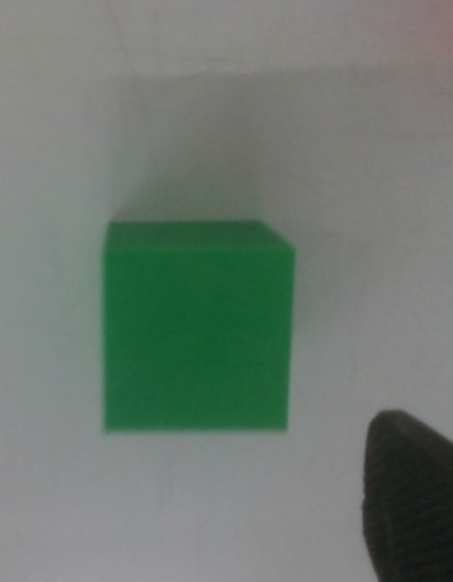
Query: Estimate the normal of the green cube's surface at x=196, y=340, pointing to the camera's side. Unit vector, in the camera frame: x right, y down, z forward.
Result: (0.13, 0.18, -0.97)
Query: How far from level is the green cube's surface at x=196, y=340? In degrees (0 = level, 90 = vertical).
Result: 1 degree.
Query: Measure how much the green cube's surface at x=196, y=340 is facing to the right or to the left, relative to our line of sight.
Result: Right by 6 degrees.
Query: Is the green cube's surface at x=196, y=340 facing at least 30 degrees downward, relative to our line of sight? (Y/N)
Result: N
